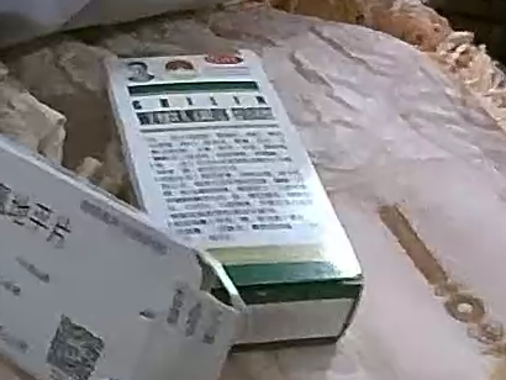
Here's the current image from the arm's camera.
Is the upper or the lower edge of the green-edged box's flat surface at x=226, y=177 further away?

upper

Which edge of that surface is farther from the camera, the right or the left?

right

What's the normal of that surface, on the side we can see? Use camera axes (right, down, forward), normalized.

[0.17, -0.74, -0.65]

